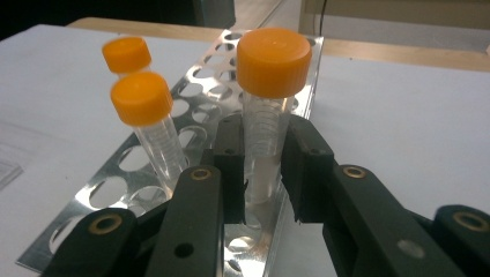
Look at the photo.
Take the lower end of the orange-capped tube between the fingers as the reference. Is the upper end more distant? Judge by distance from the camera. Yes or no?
No.

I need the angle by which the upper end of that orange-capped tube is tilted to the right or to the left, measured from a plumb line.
3° right.

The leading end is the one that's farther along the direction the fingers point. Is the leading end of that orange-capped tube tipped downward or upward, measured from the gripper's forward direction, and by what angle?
58° down.

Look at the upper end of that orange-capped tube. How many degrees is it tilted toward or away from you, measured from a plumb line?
4° toward.

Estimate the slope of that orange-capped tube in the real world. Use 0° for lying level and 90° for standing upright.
85°.

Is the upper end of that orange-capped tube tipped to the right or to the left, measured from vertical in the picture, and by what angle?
5° right.

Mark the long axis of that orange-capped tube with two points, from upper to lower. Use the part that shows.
(274, 27) and (258, 204)

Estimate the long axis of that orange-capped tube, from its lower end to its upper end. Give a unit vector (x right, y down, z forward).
(0.00, -0.65, -0.76)

